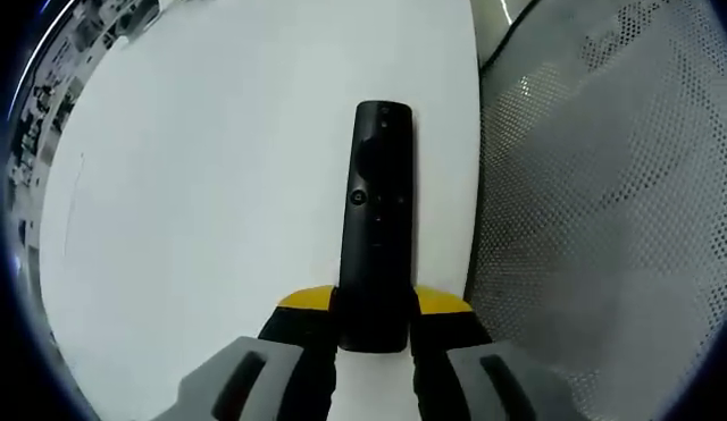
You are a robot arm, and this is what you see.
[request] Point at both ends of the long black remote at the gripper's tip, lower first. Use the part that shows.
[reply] x=370, y=352 and x=385, y=101
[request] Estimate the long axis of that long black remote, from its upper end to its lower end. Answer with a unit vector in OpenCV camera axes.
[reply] [-0.07, 0.98, -0.17]
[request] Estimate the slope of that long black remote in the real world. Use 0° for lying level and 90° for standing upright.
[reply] 2°
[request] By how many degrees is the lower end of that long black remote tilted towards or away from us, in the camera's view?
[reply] towards by 8°
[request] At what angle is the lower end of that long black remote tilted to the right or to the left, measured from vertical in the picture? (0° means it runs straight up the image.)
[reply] left by 3°
